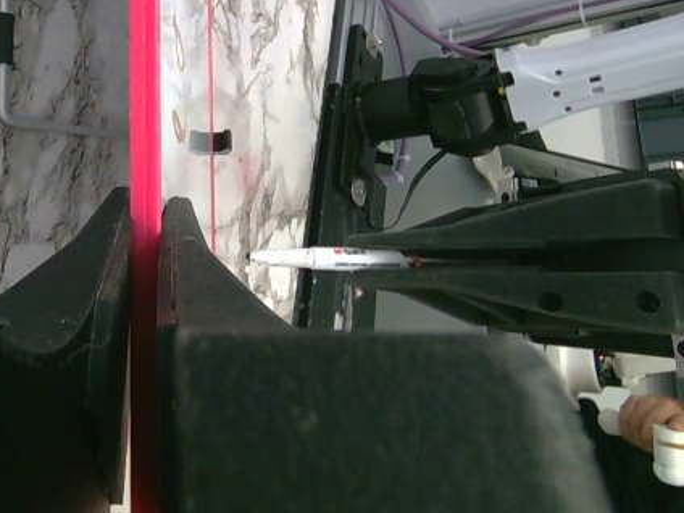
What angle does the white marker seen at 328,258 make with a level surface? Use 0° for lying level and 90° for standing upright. 51°
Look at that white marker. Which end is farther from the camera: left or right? the right end
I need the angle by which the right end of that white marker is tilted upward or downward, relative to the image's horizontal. downward by 1°
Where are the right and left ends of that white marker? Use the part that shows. 410,259 and 250,257
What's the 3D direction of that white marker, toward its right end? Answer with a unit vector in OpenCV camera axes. [0.97, -0.01, 0.24]
